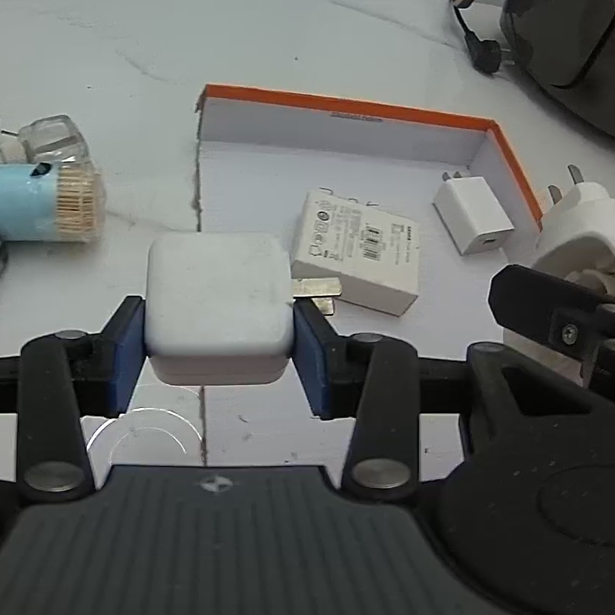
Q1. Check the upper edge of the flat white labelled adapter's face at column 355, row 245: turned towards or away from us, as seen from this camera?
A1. away

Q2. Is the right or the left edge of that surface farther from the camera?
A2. right

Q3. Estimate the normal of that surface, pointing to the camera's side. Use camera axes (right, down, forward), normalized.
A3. x=0.26, y=-0.47, z=-0.84

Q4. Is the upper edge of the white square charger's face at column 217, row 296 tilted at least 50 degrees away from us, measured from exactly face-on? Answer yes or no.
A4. no

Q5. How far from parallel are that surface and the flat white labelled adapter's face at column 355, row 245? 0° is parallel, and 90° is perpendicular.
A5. 8 degrees

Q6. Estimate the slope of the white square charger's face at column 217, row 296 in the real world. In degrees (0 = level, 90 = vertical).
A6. 8 degrees

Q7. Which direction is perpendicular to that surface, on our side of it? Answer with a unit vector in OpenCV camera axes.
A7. x=0.13, y=-0.50, z=-0.85

